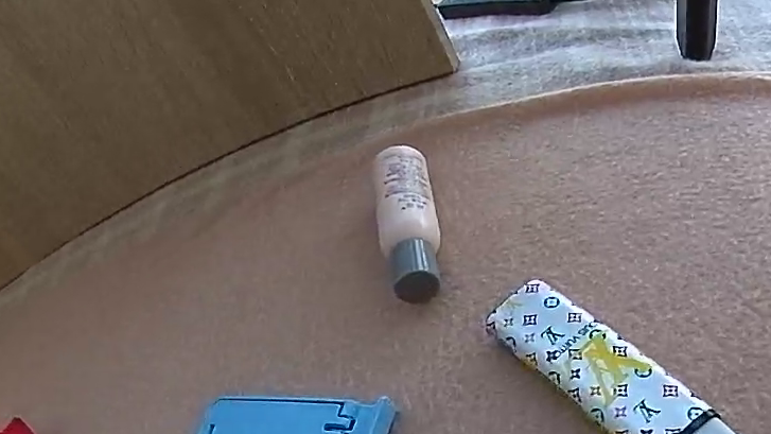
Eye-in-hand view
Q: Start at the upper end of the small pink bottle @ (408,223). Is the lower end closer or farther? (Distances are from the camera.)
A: Closer.
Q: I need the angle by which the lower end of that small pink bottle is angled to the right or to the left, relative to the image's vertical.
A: Right by 8 degrees.
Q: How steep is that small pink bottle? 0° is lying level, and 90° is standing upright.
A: 6 degrees.
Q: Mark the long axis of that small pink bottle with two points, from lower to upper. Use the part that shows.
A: (419,302) and (396,145)
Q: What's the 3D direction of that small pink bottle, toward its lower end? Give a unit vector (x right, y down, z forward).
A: (0.08, 0.69, -0.72)
